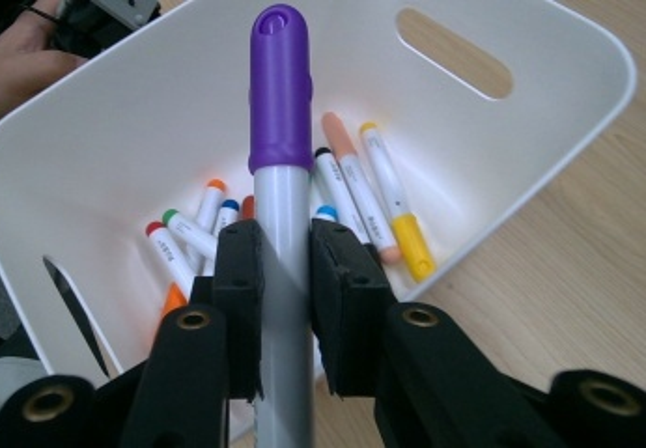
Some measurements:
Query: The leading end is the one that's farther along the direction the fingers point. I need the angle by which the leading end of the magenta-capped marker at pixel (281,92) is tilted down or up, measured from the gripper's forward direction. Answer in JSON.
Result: {"direction": "up", "degrees": 64}
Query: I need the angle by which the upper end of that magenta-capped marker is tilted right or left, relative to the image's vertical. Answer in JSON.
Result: {"direction": "left", "degrees": 4}
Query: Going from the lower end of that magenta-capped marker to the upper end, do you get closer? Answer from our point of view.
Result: No.
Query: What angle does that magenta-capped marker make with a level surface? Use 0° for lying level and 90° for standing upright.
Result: 15 deg.
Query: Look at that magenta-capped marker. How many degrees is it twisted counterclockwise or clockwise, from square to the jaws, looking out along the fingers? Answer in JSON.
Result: {"direction": "counterclockwise", "degrees": 3}
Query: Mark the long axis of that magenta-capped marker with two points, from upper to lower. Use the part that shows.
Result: (275,5) and (285,170)
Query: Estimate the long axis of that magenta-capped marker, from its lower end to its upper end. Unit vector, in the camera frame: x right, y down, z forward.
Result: (-0.07, -0.99, 0.13)
